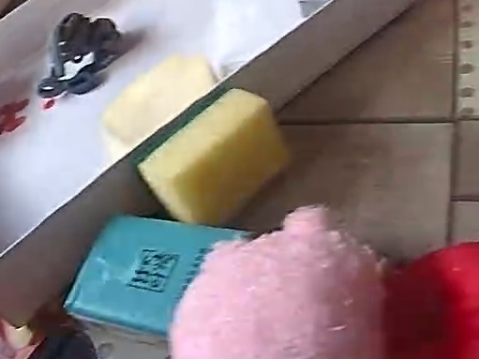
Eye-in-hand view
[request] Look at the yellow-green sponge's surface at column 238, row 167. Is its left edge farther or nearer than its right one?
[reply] nearer
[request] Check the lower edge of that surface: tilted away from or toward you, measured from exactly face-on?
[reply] away
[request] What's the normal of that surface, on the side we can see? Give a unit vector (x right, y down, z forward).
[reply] [0.56, 0.32, -0.77]
